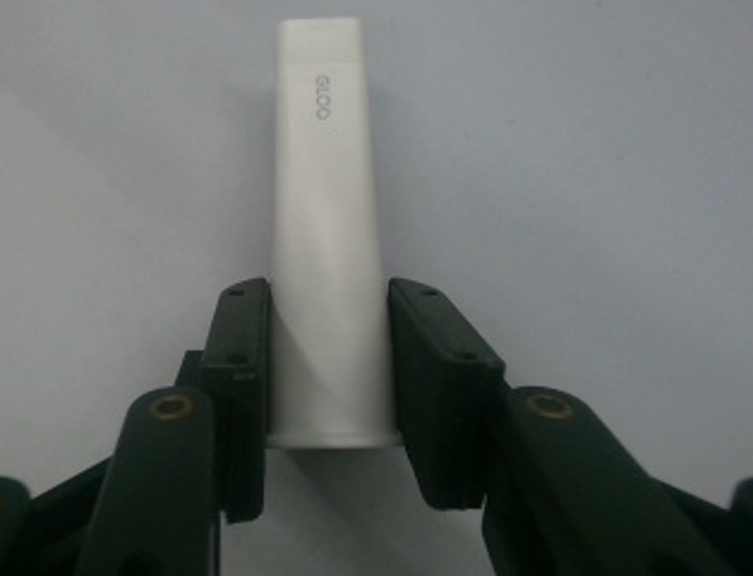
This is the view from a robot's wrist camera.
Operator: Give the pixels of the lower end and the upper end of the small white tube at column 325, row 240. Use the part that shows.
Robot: column 334, row 447 and column 314, row 18
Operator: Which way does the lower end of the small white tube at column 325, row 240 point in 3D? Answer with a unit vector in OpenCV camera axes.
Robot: x=0.07, y=0.95, z=-0.31
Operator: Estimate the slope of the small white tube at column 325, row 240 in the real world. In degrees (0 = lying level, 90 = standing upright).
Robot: 2 deg
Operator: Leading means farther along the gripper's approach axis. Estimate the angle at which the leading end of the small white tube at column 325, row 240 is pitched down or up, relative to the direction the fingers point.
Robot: Up by 54 deg
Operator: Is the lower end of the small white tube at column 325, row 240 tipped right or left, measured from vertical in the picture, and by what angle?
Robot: Right by 3 deg
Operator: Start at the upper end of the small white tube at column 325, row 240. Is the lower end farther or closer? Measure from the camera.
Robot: Closer
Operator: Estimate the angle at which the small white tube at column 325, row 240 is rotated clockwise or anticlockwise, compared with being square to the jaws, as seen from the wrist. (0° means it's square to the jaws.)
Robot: Anticlockwise by 1 deg
